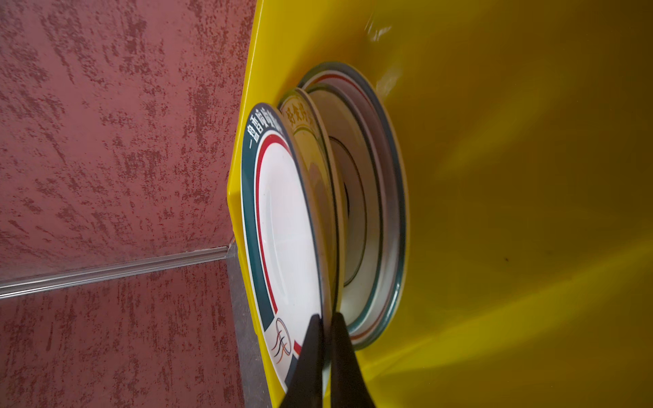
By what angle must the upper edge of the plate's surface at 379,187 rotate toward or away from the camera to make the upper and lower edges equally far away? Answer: Turn it away from the camera by 2 deg
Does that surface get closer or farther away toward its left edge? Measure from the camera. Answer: Farther away
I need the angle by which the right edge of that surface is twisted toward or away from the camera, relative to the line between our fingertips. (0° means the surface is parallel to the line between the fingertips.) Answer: Toward by 62 deg
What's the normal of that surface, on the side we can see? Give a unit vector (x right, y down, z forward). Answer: x=-0.87, y=0.06, z=-0.49
